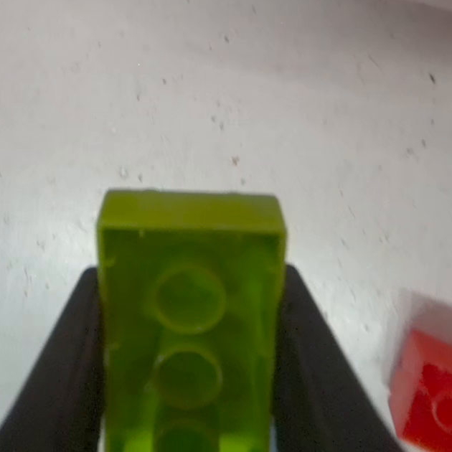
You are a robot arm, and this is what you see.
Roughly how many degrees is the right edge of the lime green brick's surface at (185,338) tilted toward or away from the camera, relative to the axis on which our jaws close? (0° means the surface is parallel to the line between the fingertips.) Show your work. Normal (right, down, forward): [0.05, 0.46, -0.89]
Line between the fingertips: [0.99, -0.02, 0.10]
Result: 3 degrees toward the camera.
